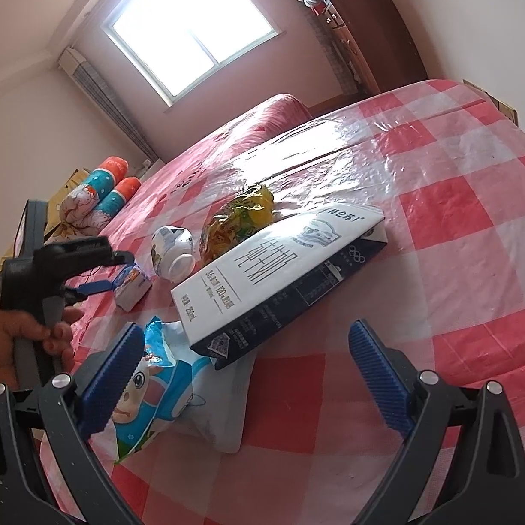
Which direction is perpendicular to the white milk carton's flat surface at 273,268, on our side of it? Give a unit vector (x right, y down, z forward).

(-0.31, -0.72, -0.62)

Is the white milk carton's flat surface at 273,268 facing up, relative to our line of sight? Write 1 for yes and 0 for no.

1

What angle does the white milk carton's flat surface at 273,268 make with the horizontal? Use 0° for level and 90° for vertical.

15°.

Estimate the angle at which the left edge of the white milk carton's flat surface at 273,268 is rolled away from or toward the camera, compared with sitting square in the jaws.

Away from the camera by 20°.

